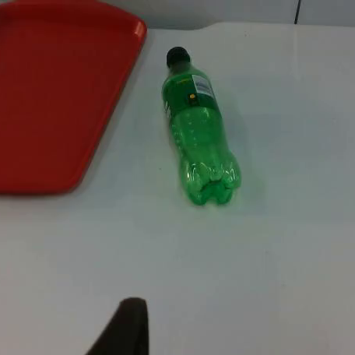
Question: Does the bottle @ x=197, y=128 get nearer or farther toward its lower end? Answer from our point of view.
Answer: Nearer.

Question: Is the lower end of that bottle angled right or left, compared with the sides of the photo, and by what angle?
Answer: Right by 14 degrees.

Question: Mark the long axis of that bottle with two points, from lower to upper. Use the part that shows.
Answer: x=216, y=205 and x=176, y=47

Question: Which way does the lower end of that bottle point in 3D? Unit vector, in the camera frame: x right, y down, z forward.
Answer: x=0.17, y=0.80, z=-0.57

